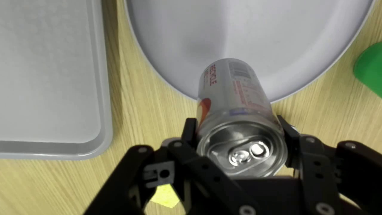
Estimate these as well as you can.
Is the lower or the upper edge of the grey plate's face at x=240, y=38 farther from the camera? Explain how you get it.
Normal (right, down, forward): [0.08, 0.52, -0.85]
Result: lower
